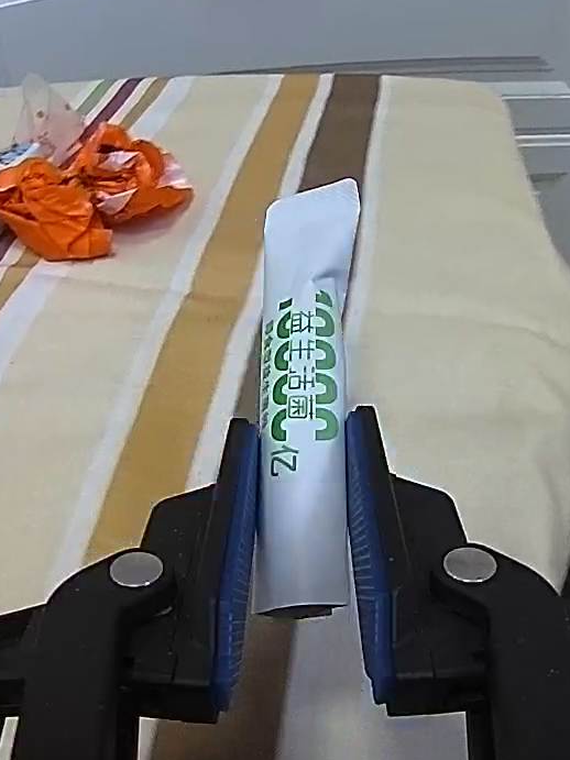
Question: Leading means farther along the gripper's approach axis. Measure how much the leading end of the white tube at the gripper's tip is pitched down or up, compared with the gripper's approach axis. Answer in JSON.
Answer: {"direction": "up", "degrees": 30}

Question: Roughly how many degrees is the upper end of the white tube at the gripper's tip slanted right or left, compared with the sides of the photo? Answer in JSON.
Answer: {"direction": "right", "degrees": 1}

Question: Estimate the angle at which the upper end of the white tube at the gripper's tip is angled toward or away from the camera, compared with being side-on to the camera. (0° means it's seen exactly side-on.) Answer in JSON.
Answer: {"direction": "away", "degrees": 39}

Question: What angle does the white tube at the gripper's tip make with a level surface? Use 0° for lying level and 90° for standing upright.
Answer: 6°

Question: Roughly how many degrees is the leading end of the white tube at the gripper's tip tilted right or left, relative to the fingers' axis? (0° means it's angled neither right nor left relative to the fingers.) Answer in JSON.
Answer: {"direction": "right", "degrees": 2}

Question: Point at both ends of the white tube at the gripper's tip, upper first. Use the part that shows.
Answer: (308, 177) and (297, 615)

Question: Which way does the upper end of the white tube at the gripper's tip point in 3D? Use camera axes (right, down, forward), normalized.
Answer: x=0.04, y=-0.81, z=0.58

